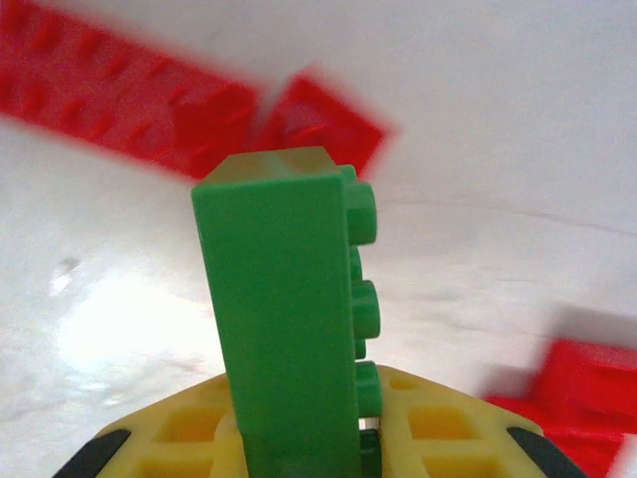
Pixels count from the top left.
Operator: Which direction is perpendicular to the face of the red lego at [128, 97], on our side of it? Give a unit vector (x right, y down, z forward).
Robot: (0.22, 0.26, -0.94)
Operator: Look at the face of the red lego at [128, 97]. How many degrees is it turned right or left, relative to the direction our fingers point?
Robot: 12 deg right
